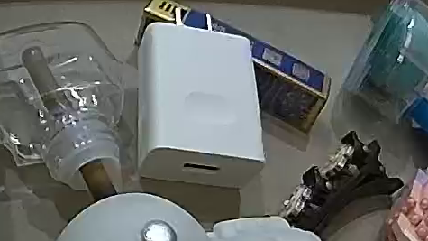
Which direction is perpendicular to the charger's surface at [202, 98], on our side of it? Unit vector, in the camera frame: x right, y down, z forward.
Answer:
(0.35, -0.49, -0.80)
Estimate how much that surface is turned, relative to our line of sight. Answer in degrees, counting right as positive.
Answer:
23
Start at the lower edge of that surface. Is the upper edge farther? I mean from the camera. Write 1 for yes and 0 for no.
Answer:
1
